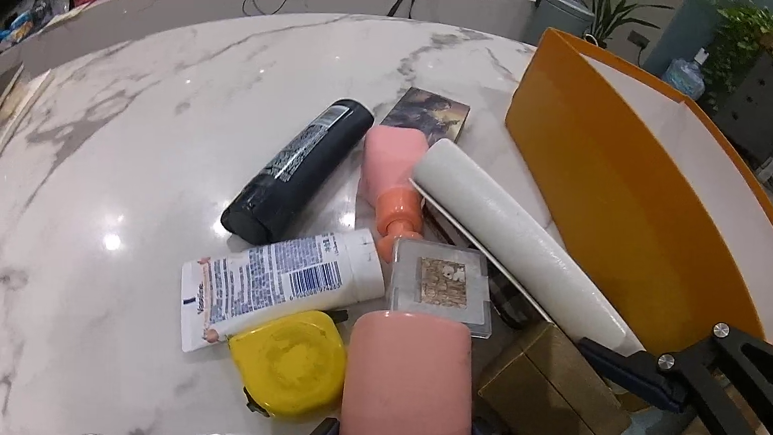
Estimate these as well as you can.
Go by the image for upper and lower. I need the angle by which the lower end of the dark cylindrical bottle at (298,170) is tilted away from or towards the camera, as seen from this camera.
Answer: towards by 40 degrees
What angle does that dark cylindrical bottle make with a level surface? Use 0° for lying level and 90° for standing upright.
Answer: 1 degree
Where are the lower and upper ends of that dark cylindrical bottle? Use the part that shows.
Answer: (237,238) and (365,107)
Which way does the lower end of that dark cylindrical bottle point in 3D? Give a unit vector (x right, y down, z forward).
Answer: [-0.43, 0.64, -0.64]
